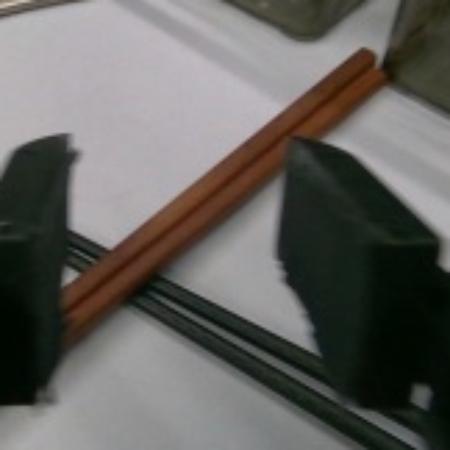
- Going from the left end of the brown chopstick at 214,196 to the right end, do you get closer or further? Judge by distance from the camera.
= Further.
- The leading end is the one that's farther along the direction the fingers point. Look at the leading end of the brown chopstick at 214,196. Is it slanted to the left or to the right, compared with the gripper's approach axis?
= To the right.
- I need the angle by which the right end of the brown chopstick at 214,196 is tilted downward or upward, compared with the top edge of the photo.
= 40° upward.
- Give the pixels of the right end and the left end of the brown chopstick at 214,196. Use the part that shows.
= 378,59 and 55,327
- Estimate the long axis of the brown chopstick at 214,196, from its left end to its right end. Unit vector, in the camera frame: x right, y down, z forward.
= x=0.69, y=-0.60, z=0.42
